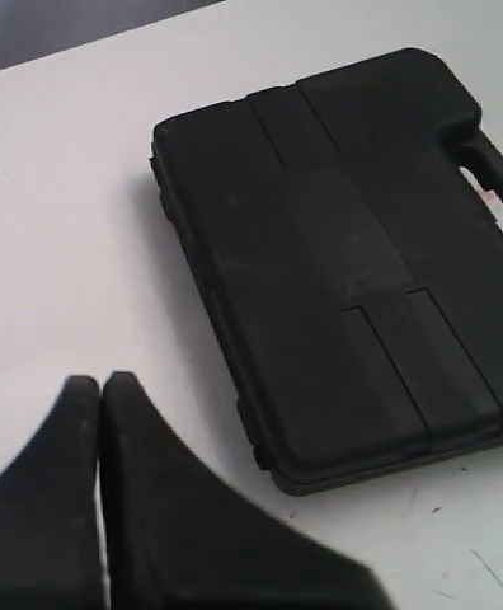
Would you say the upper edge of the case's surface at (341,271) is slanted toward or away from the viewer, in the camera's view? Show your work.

Normal (right, down, forward): x=0.04, y=-0.49, z=-0.87
Result: Away

